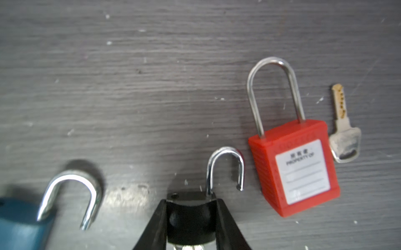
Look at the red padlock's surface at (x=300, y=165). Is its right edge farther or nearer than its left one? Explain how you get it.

Normal (right, down, forward): x=0.10, y=0.10, z=-0.99
Result: Farther.

